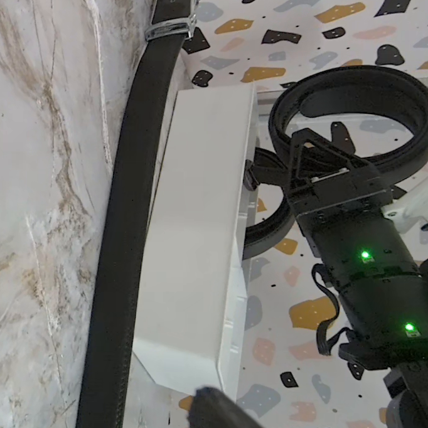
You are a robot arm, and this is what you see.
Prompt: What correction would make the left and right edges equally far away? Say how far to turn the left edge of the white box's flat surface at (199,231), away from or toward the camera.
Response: Turn it 7 degrees toward the camera

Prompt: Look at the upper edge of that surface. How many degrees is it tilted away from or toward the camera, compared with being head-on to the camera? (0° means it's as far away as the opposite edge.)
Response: 24 degrees away from the camera

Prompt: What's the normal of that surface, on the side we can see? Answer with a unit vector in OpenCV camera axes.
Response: [-0.09, -0.44, -0.89]

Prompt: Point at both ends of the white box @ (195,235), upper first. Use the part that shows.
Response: (216,83) and (174,391)

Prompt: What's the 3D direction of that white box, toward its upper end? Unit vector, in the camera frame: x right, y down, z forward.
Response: [0.12, -0.90, 0.42]

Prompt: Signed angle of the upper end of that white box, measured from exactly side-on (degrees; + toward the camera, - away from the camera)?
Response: -24

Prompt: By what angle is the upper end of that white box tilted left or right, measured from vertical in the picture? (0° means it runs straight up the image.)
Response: 8 degrees right

